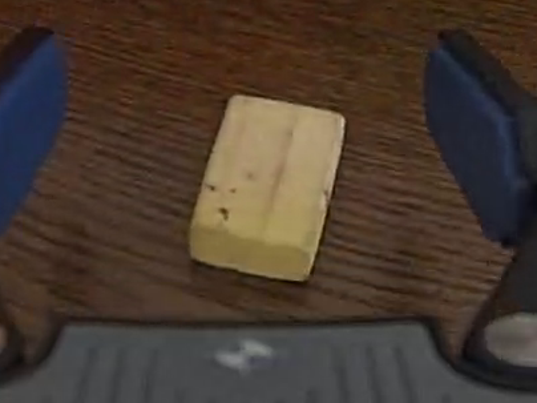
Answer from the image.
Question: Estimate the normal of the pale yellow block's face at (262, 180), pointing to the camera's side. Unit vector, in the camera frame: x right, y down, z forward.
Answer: [0.02, -0.51, -0.86]

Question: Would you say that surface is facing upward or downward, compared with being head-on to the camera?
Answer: up

